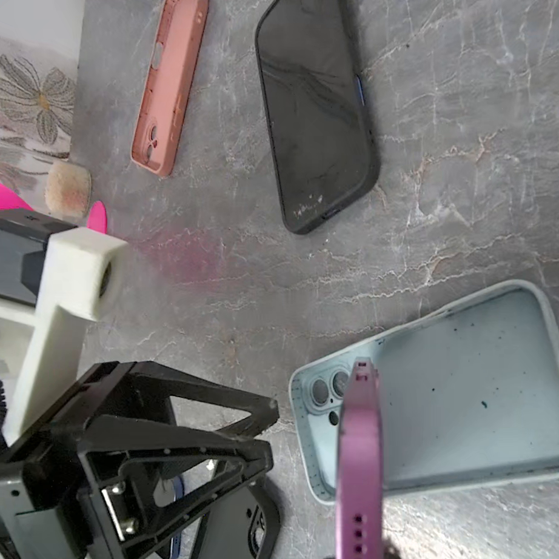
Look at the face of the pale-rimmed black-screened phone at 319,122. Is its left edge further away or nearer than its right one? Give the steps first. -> Normal (right, down, forward): [-0.78, -0.12, -0.61]
Result: further away
